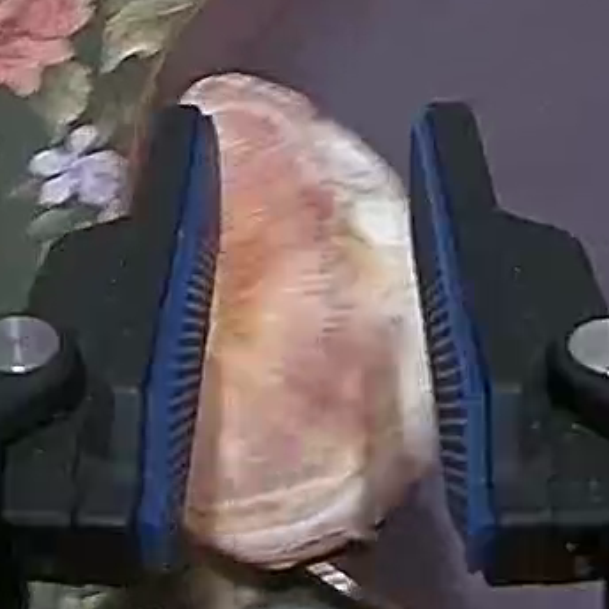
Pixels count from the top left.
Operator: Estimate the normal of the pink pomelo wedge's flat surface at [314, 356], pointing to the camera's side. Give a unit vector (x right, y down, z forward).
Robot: x=0.06, y=-0.55, z=-0.84
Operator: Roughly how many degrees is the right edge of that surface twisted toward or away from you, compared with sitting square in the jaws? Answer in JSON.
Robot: {"direction": "away", "degrees": 4}
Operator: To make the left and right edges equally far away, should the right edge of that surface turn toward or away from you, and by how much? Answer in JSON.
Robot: {"turn": "toward", "degrees": 5}
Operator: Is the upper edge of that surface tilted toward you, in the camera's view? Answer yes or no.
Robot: no
